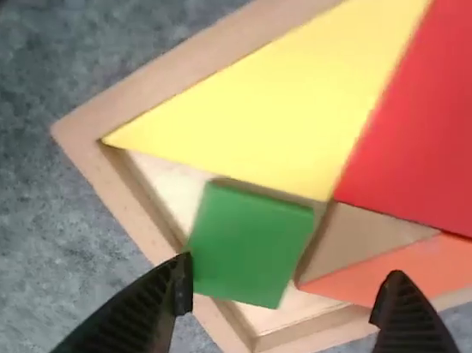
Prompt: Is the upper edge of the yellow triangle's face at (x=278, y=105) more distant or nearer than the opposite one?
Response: nearer

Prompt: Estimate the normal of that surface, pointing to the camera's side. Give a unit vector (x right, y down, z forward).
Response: (-0.05, 0.38, -0.92)

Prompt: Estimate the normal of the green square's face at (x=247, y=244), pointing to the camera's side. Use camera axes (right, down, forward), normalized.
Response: (-0.04, 0.39, -0.92)

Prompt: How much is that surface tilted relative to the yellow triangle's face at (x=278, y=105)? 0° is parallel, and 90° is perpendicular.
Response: 1°

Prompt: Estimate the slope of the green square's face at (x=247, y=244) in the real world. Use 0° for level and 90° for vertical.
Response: 3°

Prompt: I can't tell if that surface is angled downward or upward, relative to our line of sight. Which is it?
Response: downward

